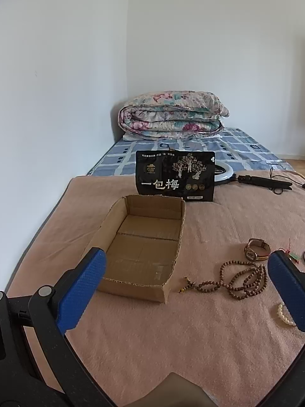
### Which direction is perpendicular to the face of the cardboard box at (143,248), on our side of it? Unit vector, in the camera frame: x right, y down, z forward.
x=-0.07, y=-0.84, z=-0.54

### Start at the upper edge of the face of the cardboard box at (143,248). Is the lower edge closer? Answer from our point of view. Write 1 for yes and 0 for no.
1

